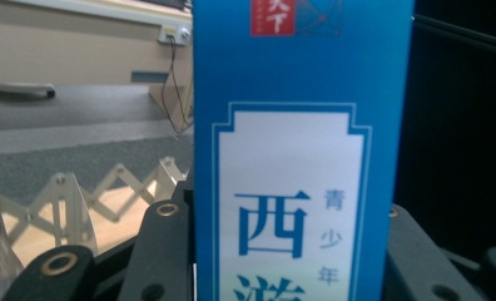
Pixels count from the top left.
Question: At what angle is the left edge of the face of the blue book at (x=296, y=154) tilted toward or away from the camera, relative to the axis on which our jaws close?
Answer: Away by 6°.

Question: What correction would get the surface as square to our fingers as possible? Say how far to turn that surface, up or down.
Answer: Turn it down by 5°.

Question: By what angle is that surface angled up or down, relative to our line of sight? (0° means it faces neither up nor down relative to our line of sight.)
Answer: Down by 13°.

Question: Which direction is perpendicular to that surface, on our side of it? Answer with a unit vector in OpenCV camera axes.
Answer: [-0.04, 0.21, -0.98]

